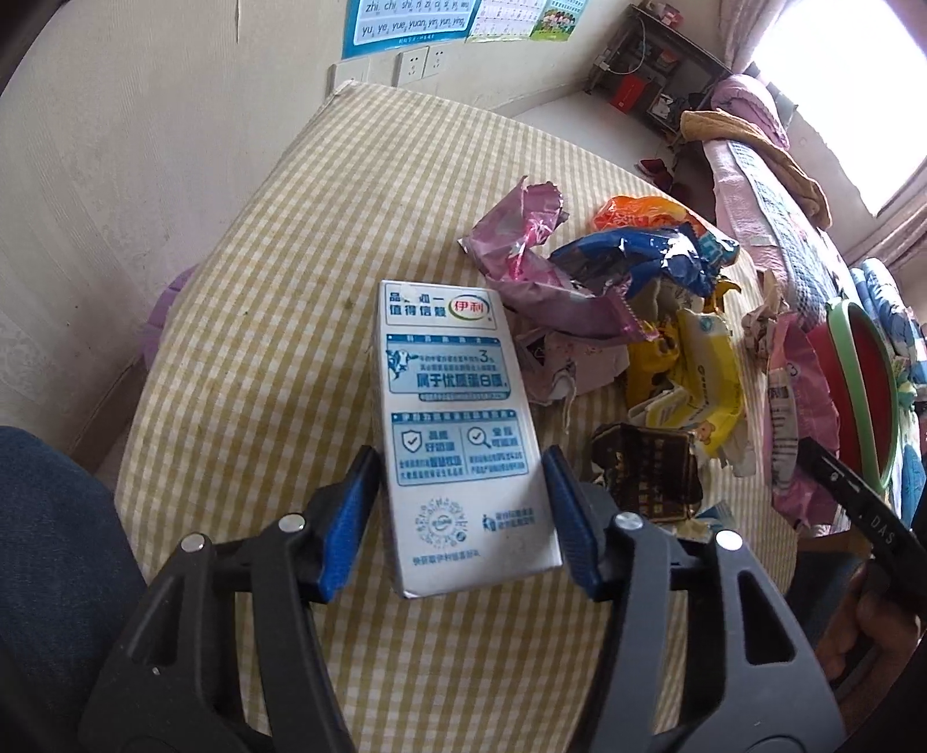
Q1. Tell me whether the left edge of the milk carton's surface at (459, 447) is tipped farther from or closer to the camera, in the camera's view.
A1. closer

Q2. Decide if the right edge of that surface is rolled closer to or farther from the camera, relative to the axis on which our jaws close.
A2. farther

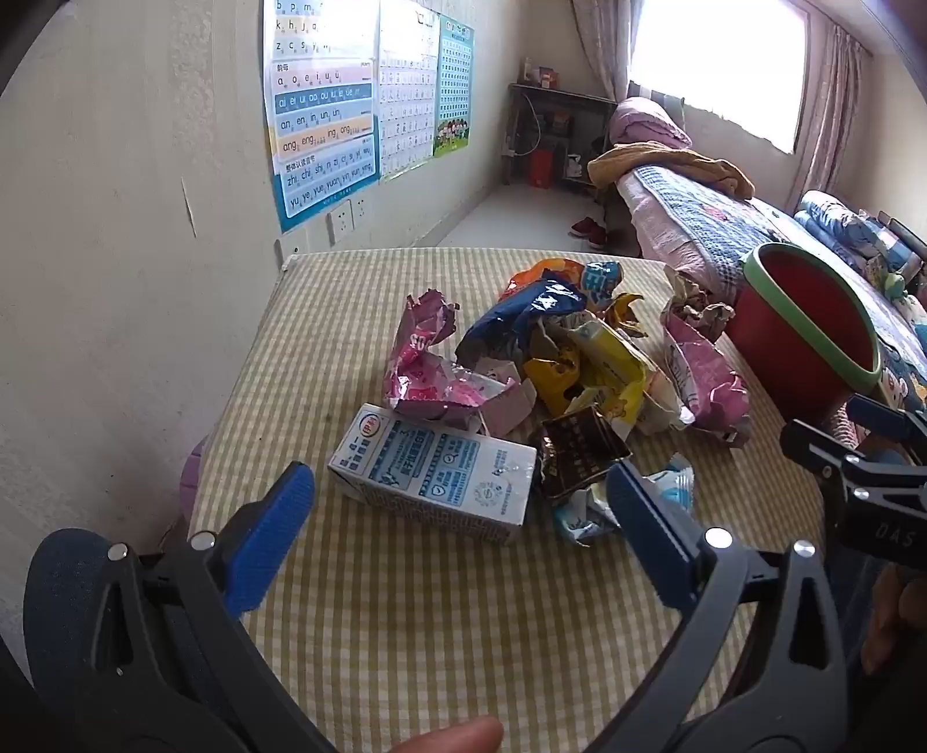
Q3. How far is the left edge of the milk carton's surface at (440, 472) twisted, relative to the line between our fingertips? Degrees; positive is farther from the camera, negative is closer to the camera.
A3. -2

